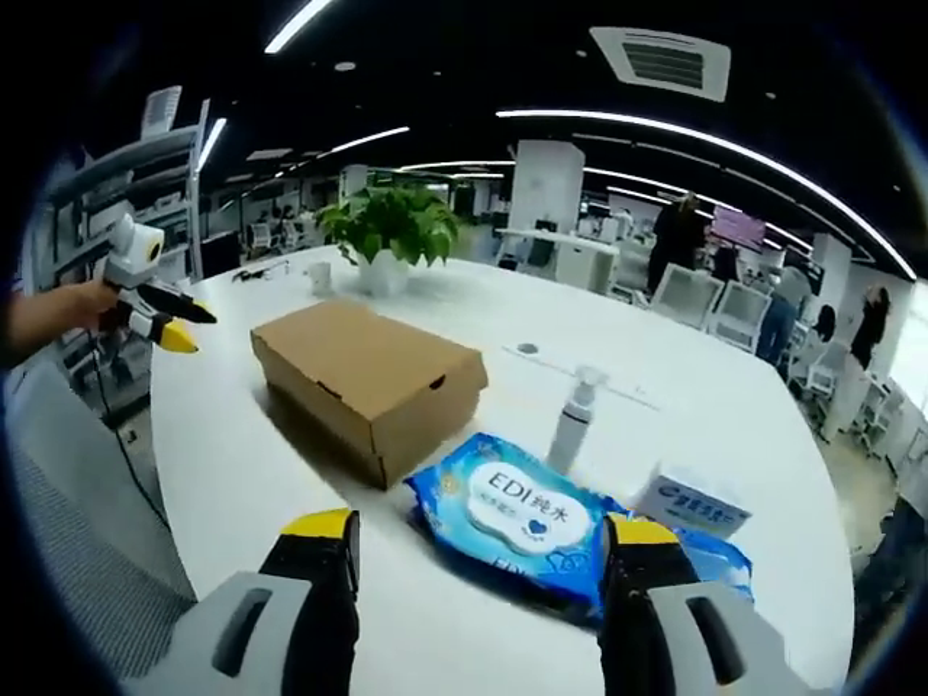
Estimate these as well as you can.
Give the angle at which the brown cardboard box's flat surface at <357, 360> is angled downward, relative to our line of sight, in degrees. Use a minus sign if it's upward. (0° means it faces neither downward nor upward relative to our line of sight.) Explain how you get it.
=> Normal (right, down, forward): (0.06, -0.89, -0.44)
Result: -62
